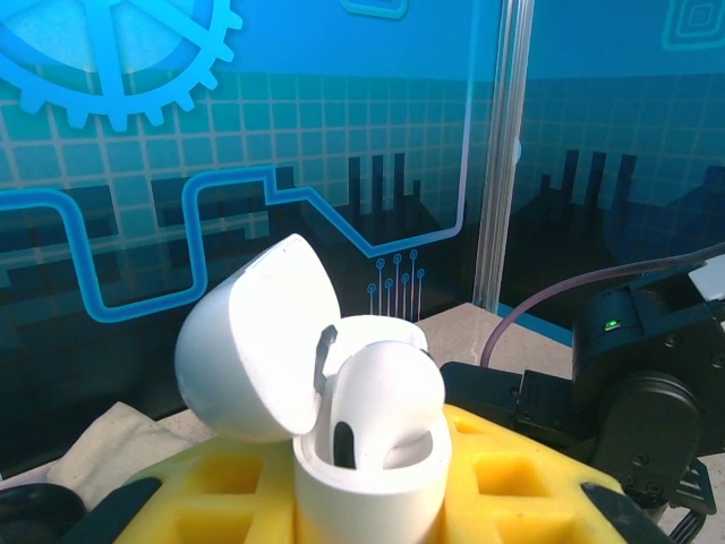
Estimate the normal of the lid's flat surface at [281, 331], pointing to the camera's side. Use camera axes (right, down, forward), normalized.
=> [0.89, -0.44, -0.14]
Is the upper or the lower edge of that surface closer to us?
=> Lower
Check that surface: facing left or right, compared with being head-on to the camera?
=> Right
